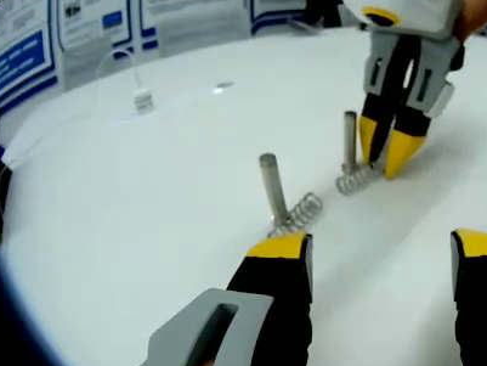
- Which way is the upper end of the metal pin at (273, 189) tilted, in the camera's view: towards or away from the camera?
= Towards
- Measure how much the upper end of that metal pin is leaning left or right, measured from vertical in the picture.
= 14° left
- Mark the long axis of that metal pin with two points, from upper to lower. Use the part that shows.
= (266, 153) and (283, 224)
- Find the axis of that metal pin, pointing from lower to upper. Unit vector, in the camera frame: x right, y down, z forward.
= (-0.22, -0.76, -0.61)
